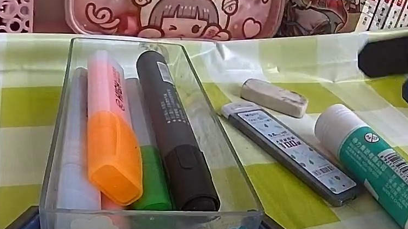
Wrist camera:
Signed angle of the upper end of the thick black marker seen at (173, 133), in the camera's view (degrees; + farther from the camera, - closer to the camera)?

55

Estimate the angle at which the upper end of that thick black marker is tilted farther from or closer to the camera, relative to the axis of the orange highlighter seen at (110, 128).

Closer to the camera by 1°.

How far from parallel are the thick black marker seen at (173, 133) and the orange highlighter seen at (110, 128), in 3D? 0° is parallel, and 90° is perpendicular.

1°.

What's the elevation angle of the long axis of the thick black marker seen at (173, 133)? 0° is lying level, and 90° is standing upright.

3°.

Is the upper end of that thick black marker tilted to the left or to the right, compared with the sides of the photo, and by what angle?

To the left by 19°.

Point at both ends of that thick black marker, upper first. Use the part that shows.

(144, 51) and (202, 216)

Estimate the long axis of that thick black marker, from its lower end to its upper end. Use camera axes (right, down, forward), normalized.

[-0.27, -0.55, 0.80]

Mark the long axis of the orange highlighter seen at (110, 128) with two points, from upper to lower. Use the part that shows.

(101, 50) and (120, 206)

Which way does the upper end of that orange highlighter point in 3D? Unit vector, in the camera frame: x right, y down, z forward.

[-0.25, -0.54, 0.80]

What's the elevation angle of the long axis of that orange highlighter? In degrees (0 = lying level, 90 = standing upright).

2°.

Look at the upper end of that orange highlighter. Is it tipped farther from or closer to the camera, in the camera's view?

Farther from the camera.

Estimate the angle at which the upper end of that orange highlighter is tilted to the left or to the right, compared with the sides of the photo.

To the left by 7°.

